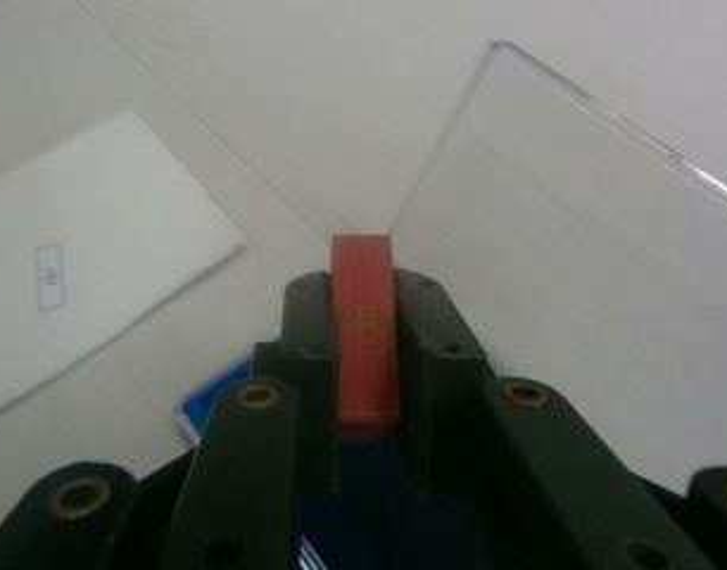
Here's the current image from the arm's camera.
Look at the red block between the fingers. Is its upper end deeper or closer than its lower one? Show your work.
Ends: upper x=358, y=234; lower x=374, y=440
Axis, lower to upper (right, down, forward): x=-0.07, y=-0.90, z=0.44
Result: deeper
